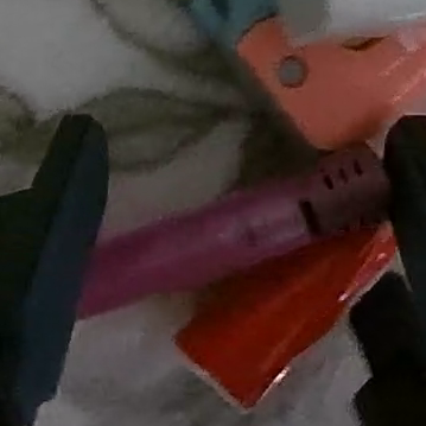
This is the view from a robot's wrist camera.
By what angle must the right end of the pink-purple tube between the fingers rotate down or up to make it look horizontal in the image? turn it down by 20°
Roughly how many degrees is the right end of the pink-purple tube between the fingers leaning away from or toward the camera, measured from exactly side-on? toward by 4°
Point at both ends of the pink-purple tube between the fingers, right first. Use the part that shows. (386, 175) and (69, 289)
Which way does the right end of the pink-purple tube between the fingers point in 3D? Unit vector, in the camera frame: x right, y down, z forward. x=0.94, y=-0.35, z=-0.07
